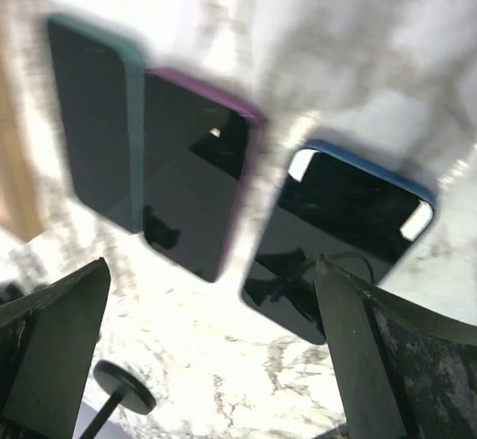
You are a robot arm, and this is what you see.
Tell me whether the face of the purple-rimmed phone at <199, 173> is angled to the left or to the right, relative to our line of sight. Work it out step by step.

Normal (right, down, forward): x=-0.43, y=0.60, z=-0.68
Result: left

